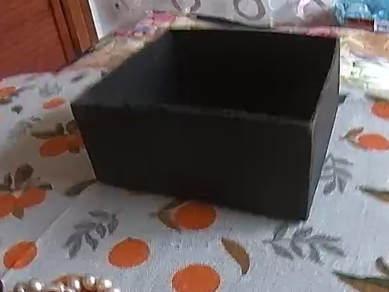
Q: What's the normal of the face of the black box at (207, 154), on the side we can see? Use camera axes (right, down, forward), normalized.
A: (-0.38, 0.54, -0.75)
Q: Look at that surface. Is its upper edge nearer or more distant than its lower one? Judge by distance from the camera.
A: nearer
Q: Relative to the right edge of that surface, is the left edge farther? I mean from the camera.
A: yes
